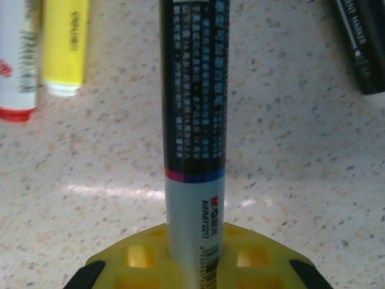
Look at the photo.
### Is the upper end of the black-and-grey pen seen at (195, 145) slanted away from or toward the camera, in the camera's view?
Toward

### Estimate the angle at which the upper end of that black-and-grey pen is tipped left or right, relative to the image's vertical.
0°

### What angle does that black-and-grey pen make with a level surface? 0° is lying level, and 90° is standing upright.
3°

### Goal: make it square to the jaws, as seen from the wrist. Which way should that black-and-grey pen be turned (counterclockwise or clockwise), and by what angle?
0°

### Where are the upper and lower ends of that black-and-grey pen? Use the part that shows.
(194, 0) and (196, 288)

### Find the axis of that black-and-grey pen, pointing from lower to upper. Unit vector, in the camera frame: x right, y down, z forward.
x=-0.01, y=-0.97, z=-0.24

